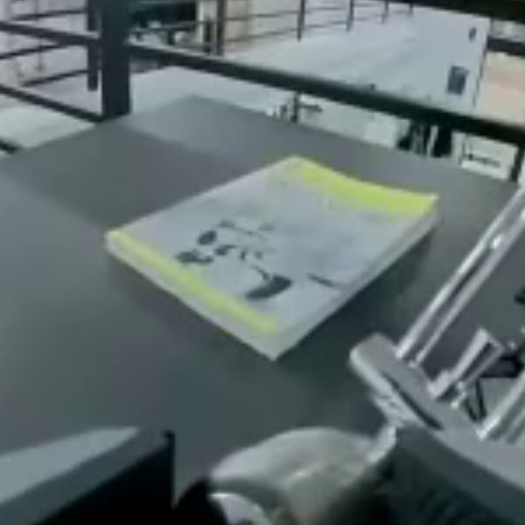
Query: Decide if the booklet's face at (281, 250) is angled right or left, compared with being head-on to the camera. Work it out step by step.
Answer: Normal (right, down, forward): x=0.09, y=-0.80, z=-0.60
Result: Right
